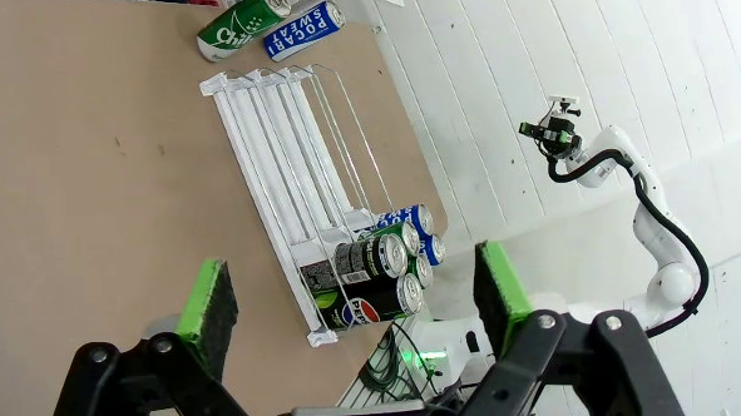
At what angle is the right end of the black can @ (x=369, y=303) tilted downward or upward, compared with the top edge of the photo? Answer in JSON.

{"direction": "up", "degrees": 12}

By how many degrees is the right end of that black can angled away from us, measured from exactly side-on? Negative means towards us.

-27

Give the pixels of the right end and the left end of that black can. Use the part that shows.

(x=421, y=291) and (x=317, y=314)

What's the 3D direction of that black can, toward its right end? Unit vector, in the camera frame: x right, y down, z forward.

[0.88, -0.29, -0.39]

